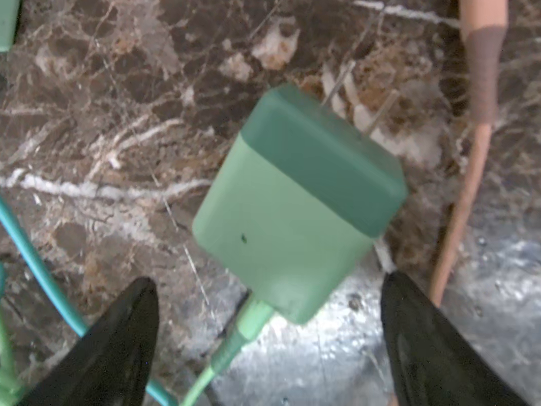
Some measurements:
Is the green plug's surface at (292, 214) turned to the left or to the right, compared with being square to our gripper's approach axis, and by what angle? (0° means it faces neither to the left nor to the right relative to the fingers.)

to the left by 18 deg

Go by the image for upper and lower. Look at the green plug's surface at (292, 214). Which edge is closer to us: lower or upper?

the upper edge

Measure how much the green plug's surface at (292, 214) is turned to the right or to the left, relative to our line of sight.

to the left by 15 deg

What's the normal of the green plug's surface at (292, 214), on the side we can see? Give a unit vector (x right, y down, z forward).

x=-0.29, y=0.37, z=-0.88

